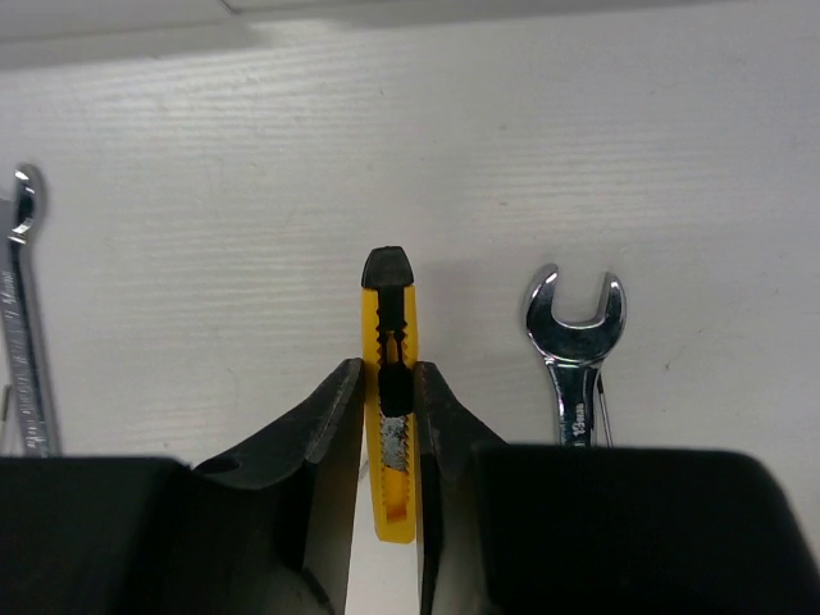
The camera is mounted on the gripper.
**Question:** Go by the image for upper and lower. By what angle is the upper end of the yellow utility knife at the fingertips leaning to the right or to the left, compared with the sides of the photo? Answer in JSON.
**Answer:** {"direction": "left", "degrees": 1}

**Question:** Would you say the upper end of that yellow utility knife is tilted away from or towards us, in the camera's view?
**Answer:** towards

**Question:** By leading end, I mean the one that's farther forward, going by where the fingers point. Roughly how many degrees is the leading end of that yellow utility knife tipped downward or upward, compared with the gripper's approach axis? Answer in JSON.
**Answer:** {"direction": "up", "degrees": 53}

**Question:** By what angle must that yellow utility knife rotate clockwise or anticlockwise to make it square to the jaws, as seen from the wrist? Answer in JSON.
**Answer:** {"turn": "clockwise", "degrees": 1}

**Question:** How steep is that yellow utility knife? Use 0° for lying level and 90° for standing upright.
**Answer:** 1°

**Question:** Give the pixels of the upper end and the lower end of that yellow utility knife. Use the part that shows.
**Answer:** (x=389, y=246) and (x=392, y=543)

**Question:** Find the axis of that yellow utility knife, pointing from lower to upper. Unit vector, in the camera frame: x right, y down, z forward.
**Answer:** (0.00, -0.98, -0.21)

